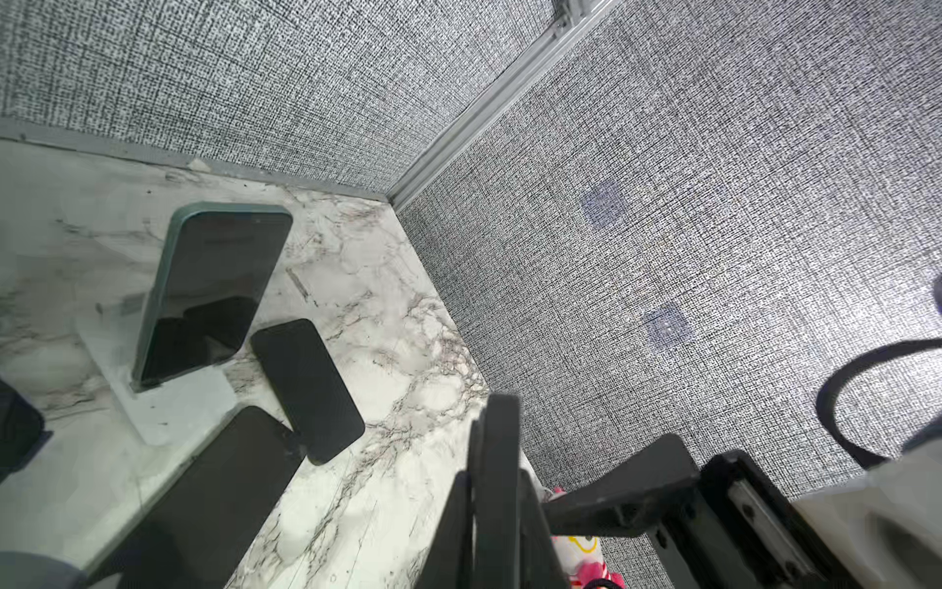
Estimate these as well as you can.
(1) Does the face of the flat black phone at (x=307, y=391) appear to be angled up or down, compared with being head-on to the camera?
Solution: up
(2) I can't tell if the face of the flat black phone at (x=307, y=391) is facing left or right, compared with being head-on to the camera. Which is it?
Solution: right
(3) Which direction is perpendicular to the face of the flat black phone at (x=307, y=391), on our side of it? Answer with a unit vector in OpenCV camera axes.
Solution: x=0.74, y=-0.48, z=-0.47
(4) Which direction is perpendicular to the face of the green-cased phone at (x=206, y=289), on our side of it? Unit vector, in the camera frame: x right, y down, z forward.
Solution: x=0.73, y=0.66, z=-0.15
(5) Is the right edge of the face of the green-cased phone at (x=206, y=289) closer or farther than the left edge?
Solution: farther
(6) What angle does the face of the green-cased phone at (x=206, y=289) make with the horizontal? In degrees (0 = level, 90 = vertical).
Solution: 73 deg
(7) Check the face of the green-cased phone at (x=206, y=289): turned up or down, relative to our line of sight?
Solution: down
